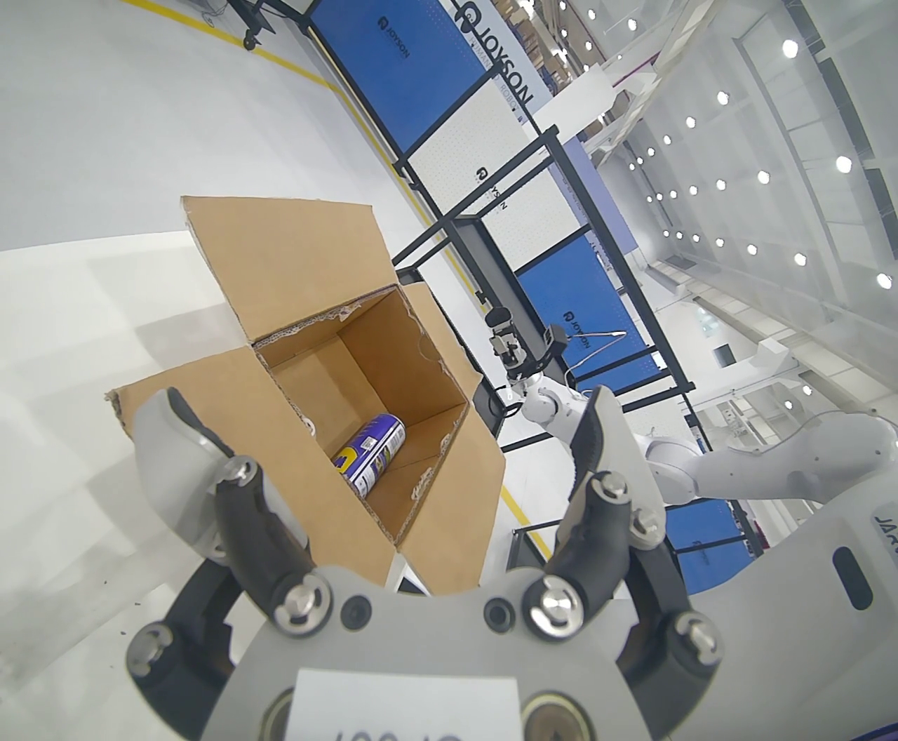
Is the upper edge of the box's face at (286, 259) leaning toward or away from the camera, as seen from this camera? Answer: Away.
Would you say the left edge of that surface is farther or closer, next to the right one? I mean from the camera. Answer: Closer.
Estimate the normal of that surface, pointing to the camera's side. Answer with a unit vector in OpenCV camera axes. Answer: x=0.90, y=-0.18, z=-0.38
